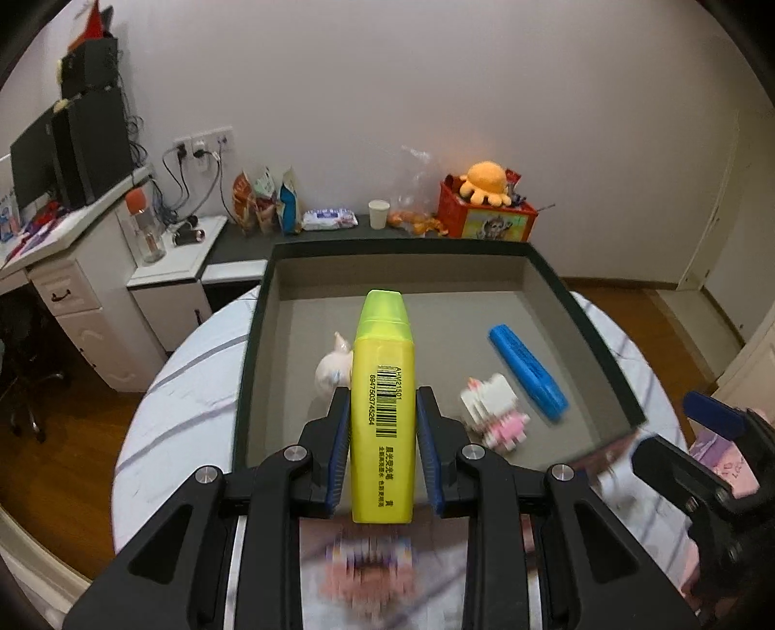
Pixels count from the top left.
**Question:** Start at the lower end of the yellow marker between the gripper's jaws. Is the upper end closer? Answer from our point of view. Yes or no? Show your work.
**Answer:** Ends: upper column 384, row 290; lower column 384, row 523
Axis, lower to upper (right, down, forward): (-0.01, -0.82, 0.57)
Result: no

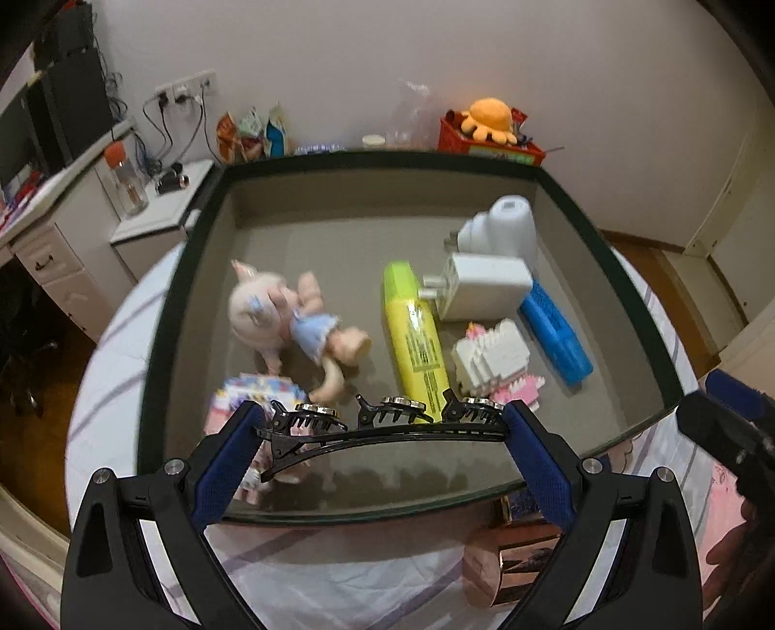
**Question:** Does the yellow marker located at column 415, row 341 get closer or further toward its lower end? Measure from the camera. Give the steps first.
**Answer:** Ends: lower column 434, row 422; upper column 394, row 261
Axis, upper to lower (right, down, forward): (0.19, 0.86, -0.47)
Result: closer

